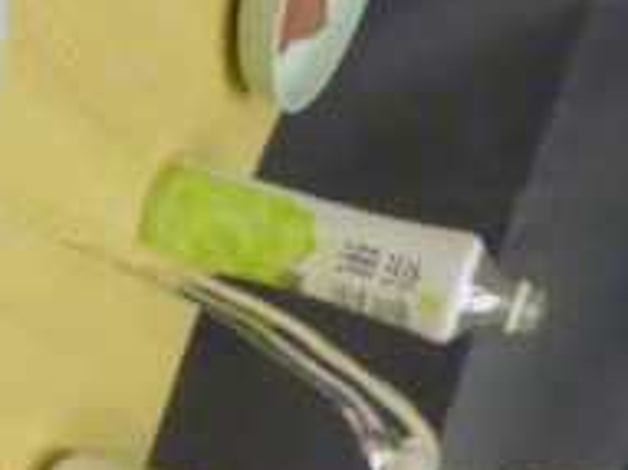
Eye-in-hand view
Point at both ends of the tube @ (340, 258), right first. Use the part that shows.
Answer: (536, 317) and (143, 205)
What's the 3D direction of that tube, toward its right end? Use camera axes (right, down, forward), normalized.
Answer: x=0.93, y=0.31, z=-0.19
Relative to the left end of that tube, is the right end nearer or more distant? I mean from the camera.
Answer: nearer
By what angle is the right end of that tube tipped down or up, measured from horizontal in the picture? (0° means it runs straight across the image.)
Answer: down by 16°
